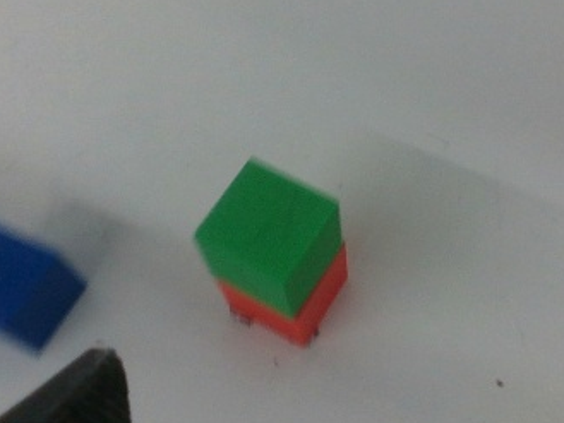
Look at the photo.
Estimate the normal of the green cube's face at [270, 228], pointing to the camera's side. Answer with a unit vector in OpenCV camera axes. [-0.08, -0.42, -0.90]
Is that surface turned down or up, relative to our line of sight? up
